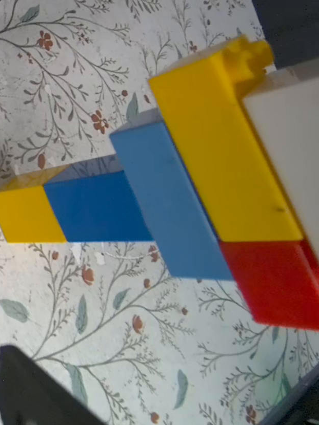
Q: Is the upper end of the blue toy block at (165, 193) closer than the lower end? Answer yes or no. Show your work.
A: Ends: upper (134, 115); lower (200, 282)
Axis, lower to upper (right, down, forward): (-0.25, -0.90, -0.37)
Result: yes
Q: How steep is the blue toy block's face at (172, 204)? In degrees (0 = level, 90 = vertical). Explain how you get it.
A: Normal (right, down, forward): (-0.36, 0.43, -0.83)
Up: (0.90, -0.12, -0.42)
Result: 89°
